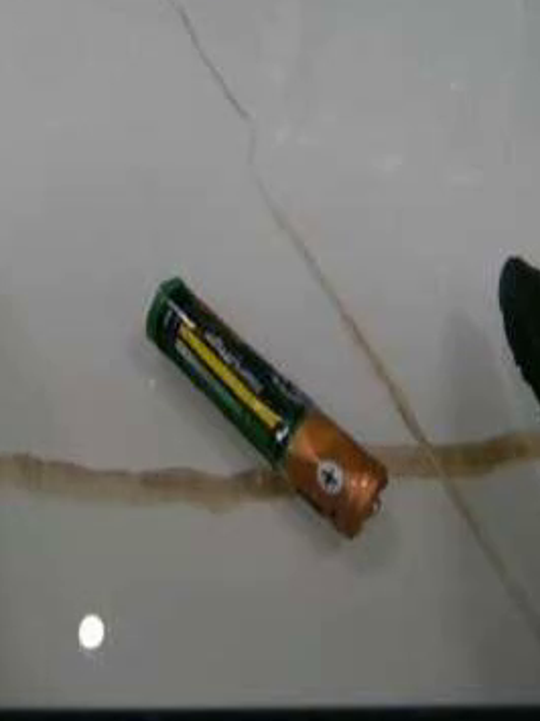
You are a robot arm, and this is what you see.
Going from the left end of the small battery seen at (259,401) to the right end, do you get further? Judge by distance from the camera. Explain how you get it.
Ends: right (375,513); left (153,298)
Axis, left to right (right, down, forward): (0.80, 0.56, -0.19)
Result: Nope.
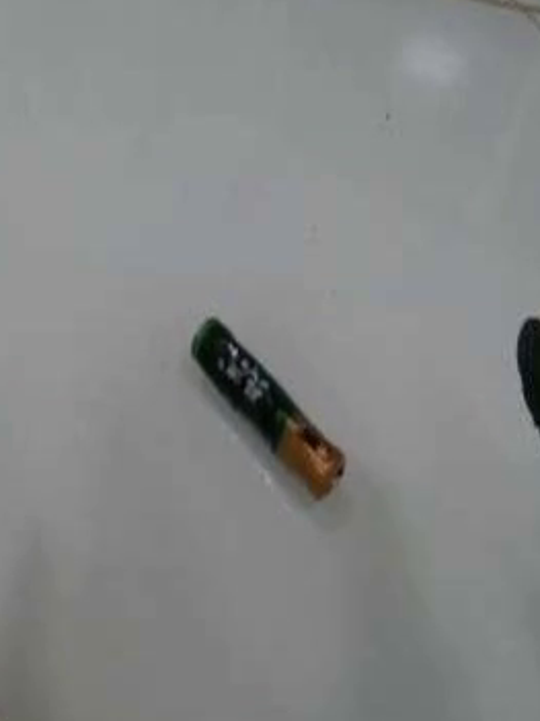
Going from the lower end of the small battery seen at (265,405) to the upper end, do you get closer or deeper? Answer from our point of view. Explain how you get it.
Ends: upper (197,331); lower (334,483)
Axis, lower to upper (right, down, forward): (-0.73, -0.59, 0.34)
Result: Deeper.
